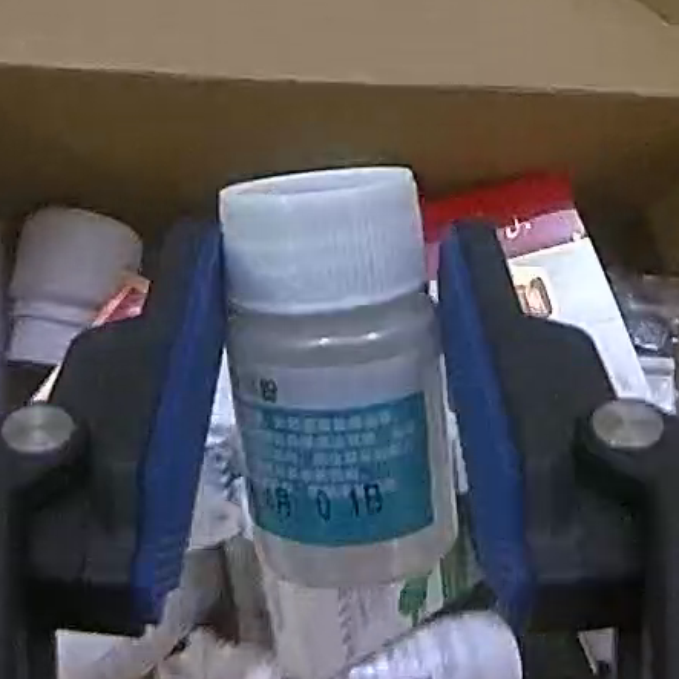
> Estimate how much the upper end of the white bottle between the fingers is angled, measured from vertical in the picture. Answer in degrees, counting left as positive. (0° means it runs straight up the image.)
6
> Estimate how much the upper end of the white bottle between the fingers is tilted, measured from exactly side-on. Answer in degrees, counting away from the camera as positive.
-16
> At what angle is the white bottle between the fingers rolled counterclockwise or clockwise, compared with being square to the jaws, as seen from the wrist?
7° counterclockwise
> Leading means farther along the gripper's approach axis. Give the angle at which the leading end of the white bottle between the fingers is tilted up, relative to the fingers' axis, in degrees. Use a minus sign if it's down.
67
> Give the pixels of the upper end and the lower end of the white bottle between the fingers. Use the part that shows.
317,172 and 363,585
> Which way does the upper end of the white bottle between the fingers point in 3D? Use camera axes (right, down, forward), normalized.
(-0.10, -0.97, -0.22)
